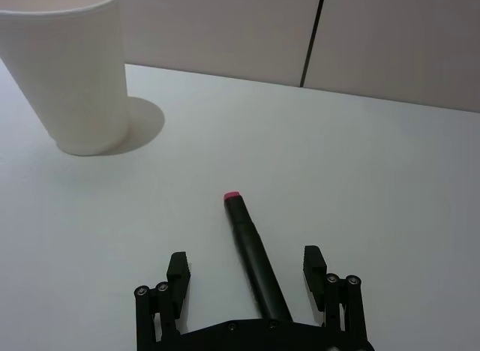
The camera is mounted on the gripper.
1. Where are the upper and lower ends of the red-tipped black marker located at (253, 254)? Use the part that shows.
(230, 191) and (279, 325)
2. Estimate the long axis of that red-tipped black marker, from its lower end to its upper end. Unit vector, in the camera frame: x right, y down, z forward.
(-0.28, -0.65, 0.71)
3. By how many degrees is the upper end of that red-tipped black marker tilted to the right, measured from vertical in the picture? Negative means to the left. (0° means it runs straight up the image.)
-20
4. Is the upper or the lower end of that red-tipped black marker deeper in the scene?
The upper end.
